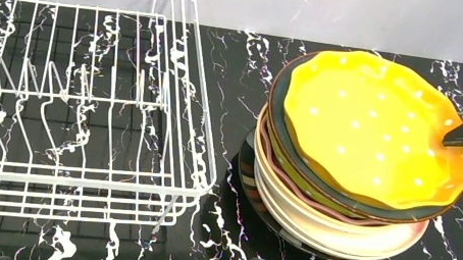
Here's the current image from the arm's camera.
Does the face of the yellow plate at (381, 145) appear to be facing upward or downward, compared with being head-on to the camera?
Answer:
upward
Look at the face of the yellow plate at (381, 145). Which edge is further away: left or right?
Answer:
the right edge
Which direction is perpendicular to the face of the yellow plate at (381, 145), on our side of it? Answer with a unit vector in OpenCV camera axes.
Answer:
[0.29, -0.62, -0.73]
